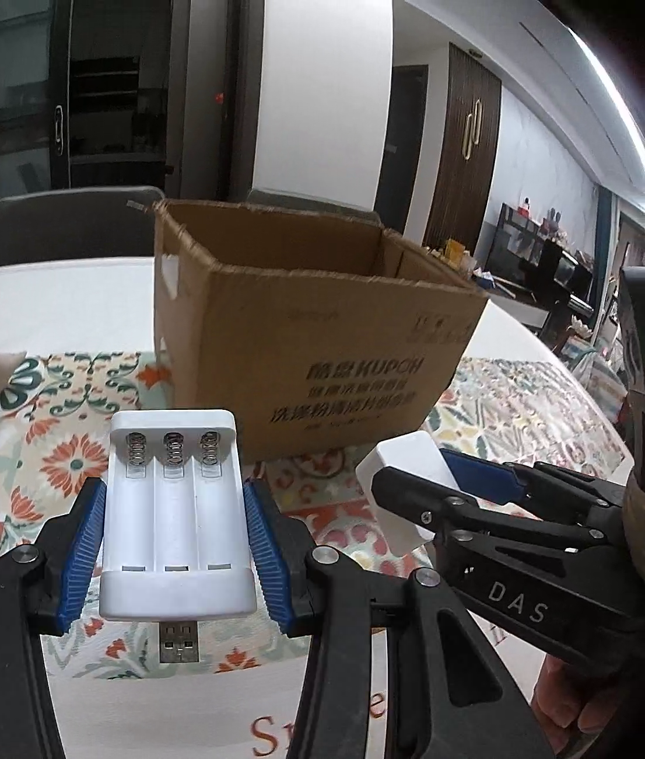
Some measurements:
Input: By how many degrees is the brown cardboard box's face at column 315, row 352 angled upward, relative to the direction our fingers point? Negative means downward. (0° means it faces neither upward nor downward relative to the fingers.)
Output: -28
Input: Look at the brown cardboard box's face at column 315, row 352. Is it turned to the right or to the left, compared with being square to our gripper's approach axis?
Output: To the right.
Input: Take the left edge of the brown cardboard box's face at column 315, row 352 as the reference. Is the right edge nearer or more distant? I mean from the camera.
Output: More distant.
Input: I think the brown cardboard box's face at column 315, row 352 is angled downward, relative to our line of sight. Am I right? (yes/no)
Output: Yes.
